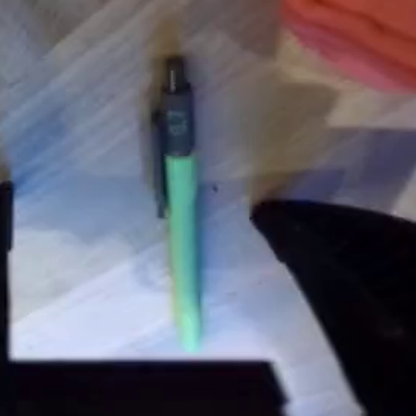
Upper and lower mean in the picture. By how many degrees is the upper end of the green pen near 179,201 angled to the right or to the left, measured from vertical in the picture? 4° left
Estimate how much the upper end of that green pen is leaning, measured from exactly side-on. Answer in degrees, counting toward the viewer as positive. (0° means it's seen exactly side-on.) 45
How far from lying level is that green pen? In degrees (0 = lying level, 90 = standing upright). 1°
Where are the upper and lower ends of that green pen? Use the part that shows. 170,57 and 189,350
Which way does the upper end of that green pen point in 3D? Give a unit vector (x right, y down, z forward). [-0.01, -0.74, -0.68]
